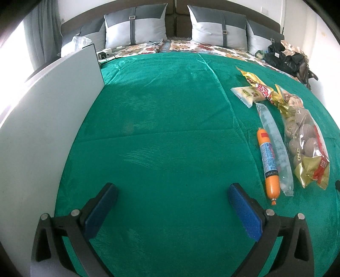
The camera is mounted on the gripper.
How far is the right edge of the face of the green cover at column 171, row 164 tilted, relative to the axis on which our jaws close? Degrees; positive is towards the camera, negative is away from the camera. 1
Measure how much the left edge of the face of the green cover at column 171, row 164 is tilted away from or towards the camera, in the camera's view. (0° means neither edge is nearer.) 0 degrees
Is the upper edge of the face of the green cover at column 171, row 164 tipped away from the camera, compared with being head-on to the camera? Yes
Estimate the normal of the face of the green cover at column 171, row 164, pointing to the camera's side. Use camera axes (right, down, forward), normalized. x=-0.01, y=-0.63, z=-0.78
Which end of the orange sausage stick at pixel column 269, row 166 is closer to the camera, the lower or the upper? Lower
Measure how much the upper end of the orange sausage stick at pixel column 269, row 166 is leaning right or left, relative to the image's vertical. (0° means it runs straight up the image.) Left by 10 degrees
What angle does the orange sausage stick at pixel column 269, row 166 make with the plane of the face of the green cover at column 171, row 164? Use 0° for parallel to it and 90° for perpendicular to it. 1 degree
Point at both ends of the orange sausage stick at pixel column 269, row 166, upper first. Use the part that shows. column 260, row 127 and column 273, row 205
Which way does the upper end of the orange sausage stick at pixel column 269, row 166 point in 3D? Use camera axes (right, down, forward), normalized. x=0.20, y=-0.78, z=0.60
